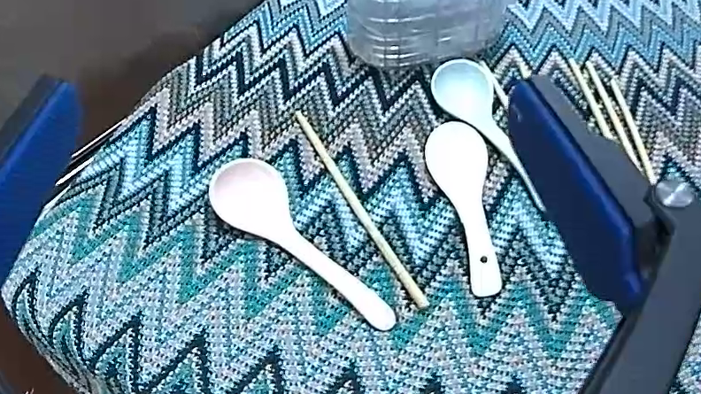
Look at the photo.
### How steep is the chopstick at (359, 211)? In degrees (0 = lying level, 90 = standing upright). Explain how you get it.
Ends: upper (296, 111); lower (425, 308)
Axis, lower to upper (right, down, forward): [-0.44, -0.71, 0.55]
Up: [-0.01, -0.62, -0.79]
Result: 1 degree.

